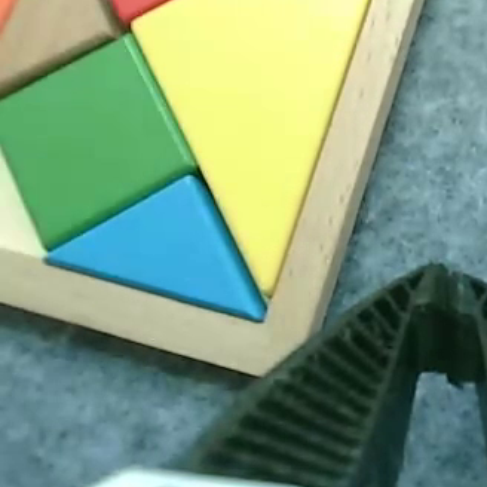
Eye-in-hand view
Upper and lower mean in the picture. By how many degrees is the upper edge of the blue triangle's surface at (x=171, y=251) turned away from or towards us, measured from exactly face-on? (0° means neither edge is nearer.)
4° away
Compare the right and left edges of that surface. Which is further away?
Left
